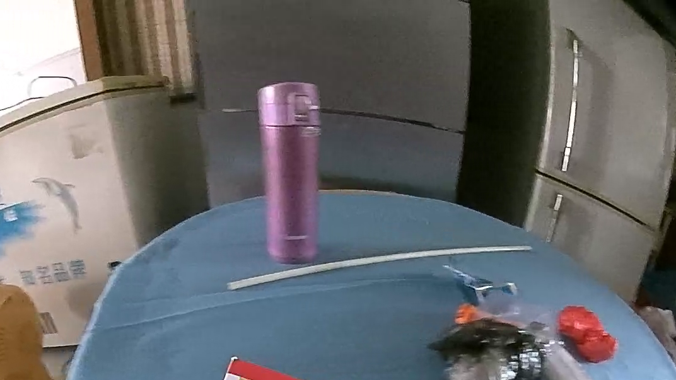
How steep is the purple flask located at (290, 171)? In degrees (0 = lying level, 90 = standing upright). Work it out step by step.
Ends: upper (282, 82); lower (295, 263)
Axis, lower to upper (right, down, forward): x=0.03, y=-0.95, z=-0.31
Up: x=0.07, y=-0.96, z=-0.26
Result: 86 deg

